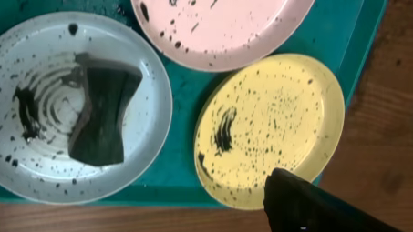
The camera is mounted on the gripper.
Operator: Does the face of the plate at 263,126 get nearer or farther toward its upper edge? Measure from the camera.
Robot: Nearer.
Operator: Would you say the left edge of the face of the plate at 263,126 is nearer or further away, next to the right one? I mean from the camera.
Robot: Nearer.
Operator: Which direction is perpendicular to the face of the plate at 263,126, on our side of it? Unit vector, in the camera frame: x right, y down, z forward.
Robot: x=0.45, y=0.38, z=-0.81
